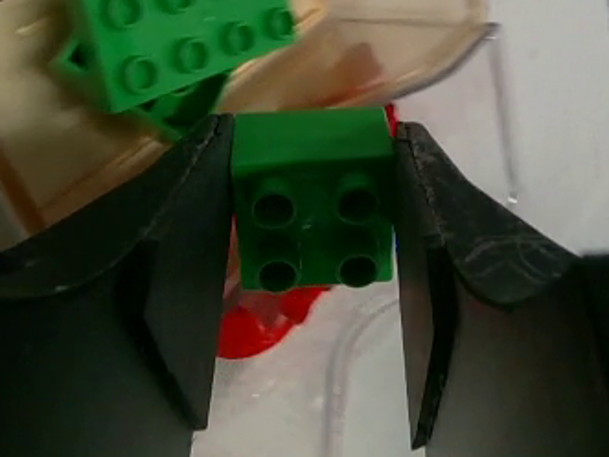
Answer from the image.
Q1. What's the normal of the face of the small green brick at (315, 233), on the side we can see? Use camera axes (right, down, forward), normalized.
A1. x=-0.02, y=0.51, z=-0.86

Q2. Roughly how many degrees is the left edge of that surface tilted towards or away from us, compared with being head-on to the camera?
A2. 1° away.

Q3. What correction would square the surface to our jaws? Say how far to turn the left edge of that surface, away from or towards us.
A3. Turn it 2° away from us.

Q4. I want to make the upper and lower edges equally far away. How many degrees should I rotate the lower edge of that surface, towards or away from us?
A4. Turn it 31° towards us.

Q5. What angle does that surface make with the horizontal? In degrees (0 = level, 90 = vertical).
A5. 50°.

